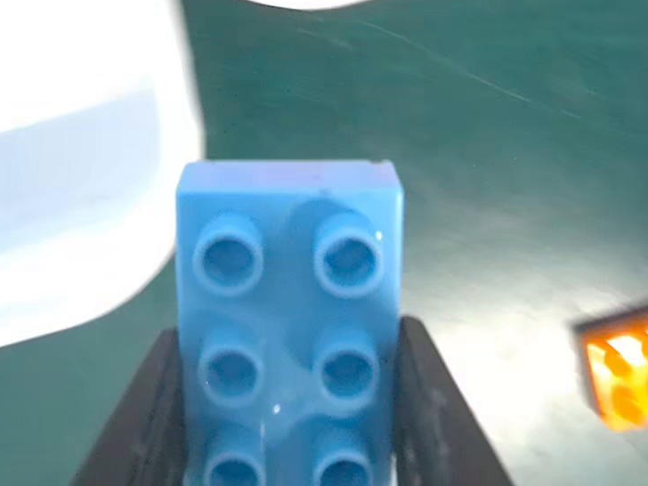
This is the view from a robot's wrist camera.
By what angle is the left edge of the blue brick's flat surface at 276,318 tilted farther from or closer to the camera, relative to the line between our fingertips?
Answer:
1° farther.
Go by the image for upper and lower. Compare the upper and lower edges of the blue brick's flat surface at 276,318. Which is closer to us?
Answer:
Upper.
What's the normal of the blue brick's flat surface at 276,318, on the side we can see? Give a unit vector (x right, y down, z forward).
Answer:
[0.04, 0.48, -0.88]
